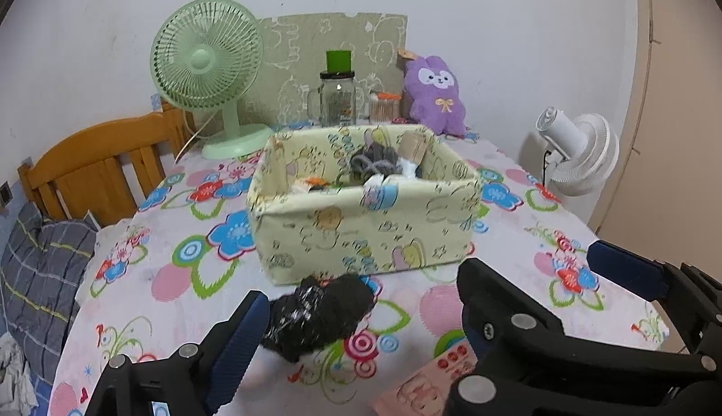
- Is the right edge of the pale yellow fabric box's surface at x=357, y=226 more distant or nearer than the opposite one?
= more distant
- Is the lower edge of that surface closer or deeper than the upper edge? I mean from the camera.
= deeper
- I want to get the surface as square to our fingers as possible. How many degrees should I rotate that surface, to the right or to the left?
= turn it left by 12 deg
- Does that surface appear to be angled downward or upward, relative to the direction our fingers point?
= down
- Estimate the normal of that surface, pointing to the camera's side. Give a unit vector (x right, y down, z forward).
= x=0.19, y=0.57, z=-0.80
